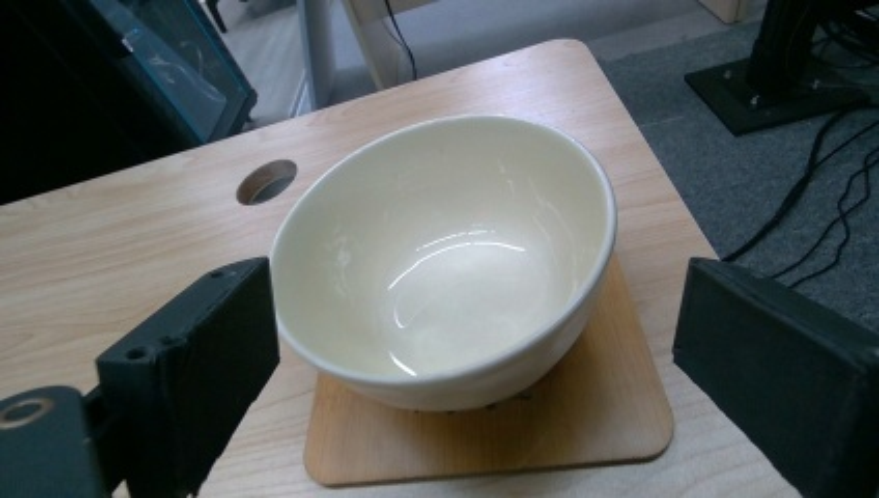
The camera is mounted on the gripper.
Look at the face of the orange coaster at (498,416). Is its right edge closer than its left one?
Yep
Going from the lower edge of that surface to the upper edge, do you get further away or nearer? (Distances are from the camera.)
Further away
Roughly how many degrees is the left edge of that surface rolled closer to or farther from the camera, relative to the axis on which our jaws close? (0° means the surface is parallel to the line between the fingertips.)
Farther by 16°
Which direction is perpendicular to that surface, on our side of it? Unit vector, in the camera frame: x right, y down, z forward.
[-0.27, -0.63, -0.73]
